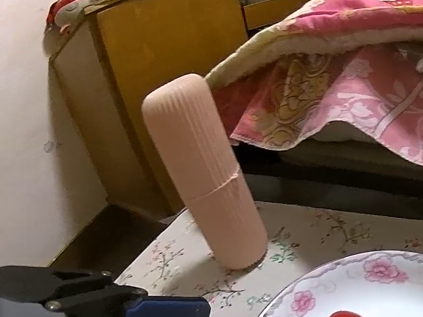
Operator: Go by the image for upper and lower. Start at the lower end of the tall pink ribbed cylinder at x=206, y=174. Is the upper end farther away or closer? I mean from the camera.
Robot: closer
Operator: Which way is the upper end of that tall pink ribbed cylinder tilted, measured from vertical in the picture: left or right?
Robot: left
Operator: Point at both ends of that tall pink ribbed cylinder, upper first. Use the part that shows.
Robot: x=167, y=83 and x=251, y=264
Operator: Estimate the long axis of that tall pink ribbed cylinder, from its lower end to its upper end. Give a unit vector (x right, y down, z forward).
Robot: x=-0.40, y=-0.85, z=-0.35
